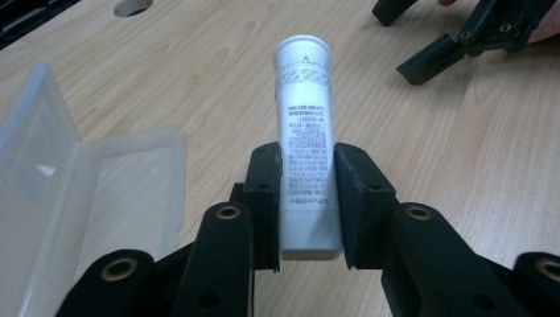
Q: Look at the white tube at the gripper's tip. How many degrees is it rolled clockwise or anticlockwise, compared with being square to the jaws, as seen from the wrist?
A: 3 deg anticlockwise.
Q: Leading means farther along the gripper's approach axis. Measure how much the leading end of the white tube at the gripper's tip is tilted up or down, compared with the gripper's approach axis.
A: 50 deg up.
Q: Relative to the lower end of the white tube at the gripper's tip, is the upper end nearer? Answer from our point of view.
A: Nope.
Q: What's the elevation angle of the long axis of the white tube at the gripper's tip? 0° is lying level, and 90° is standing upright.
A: 10 deg.
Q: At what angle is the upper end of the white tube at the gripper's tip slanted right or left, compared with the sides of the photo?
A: 5 deg left.
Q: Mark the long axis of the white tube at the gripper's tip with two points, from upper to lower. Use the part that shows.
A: [296, 36] and [314, 260]
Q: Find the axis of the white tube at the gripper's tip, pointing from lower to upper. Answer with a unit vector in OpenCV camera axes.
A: x=-0.04, y=-0.92, z=0.39
